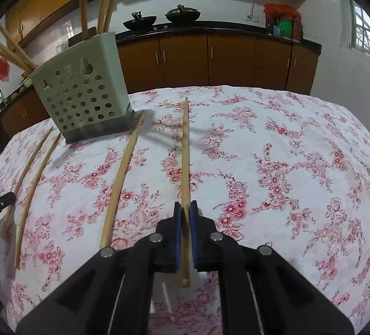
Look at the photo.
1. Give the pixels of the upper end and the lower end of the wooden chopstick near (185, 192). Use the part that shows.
(185, 97) and (185, 287)
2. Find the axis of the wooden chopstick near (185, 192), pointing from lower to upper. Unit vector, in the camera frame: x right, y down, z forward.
[0.00, -0.76, 0.65]
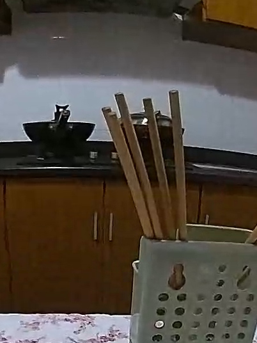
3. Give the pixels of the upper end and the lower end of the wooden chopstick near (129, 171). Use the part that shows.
(107, 106) and (150, 238)
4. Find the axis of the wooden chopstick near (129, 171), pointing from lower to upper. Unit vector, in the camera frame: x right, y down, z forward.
[-0.27, -0.88, -0.38]
